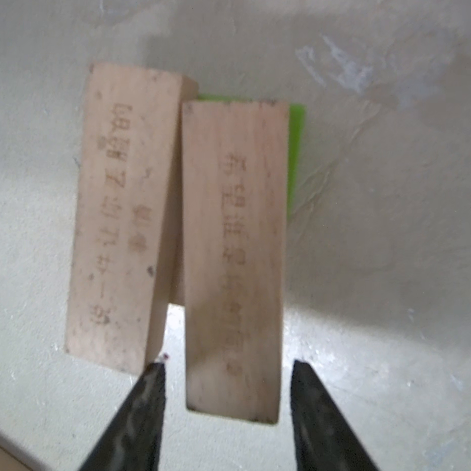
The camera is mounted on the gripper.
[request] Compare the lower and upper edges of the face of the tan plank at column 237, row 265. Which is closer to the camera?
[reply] Upper.
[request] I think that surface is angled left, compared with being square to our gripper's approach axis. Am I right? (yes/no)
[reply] Yes.
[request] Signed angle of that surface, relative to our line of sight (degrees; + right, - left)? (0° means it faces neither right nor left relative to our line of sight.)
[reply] -10
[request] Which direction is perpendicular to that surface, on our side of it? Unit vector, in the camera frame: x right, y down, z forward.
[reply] [-0.17, 0.26, -0.95]
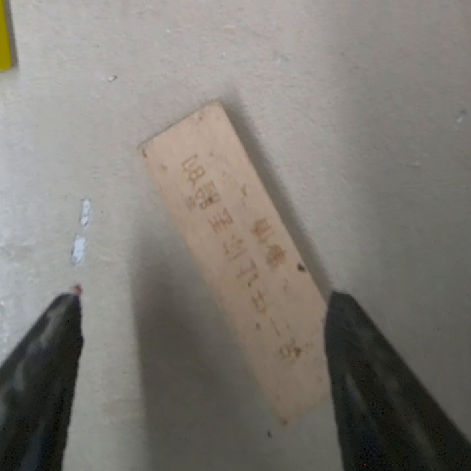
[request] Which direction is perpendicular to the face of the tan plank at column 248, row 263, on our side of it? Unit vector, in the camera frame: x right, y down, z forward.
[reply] [0.16, 0.25, -0.96]
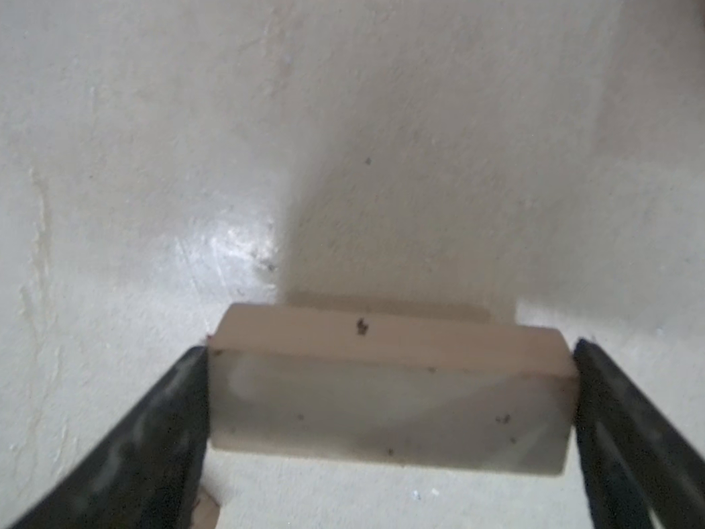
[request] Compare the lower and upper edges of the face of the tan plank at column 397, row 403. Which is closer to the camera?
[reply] Upper.
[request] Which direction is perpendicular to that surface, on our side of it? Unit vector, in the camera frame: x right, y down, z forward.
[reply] [-0.08, 0.47, -0.88]
